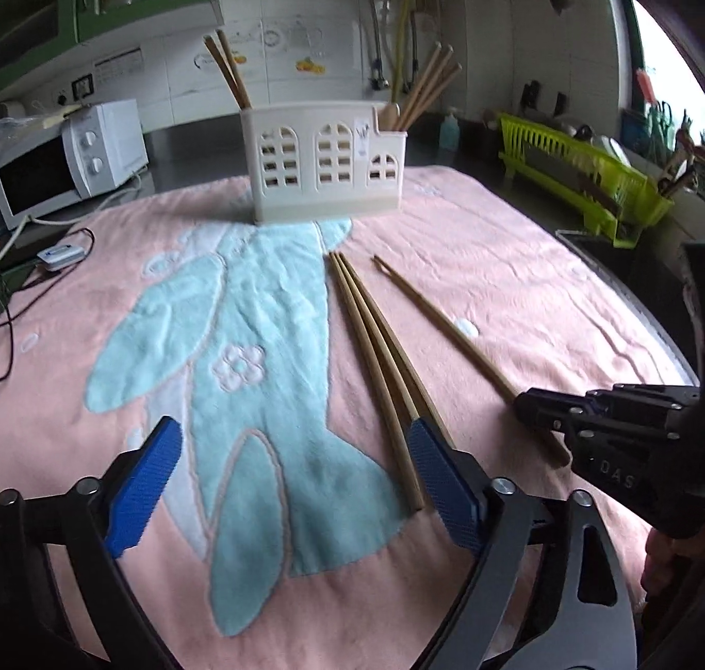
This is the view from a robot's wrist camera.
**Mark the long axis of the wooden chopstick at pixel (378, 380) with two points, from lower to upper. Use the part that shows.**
(418, 510) and (331, 252)

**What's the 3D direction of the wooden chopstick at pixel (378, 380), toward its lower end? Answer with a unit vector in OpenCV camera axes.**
(0.24, 0.70, -0.67)

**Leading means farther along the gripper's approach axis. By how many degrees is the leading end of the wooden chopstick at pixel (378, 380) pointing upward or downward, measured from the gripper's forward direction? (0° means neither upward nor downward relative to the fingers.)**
29° upward.

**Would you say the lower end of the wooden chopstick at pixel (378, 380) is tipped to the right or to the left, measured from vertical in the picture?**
To the right.

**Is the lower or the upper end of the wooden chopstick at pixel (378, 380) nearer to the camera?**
The lower end.

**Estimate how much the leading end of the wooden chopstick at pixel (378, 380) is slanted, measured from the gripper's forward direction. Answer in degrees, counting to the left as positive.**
7

